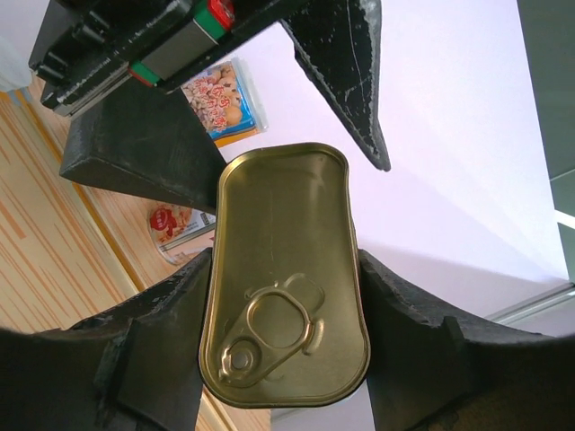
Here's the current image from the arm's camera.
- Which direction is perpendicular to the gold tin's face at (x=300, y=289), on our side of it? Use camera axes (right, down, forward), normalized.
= (-0.12, -0.53, -0.84)
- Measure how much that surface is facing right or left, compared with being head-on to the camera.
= 5 deg left.
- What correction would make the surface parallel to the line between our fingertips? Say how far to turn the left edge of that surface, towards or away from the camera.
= Turn it 7 deg towards the camera.
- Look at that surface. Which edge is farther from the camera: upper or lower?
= Upper.
